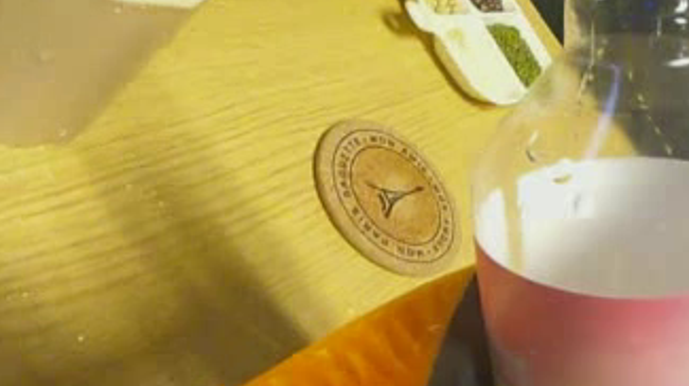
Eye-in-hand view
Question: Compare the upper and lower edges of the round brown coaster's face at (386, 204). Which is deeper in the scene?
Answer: Upper

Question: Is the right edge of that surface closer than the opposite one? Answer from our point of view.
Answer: Nope

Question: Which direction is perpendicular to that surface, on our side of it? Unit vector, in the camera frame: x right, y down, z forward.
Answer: (0.57, -0.44, -0.69)

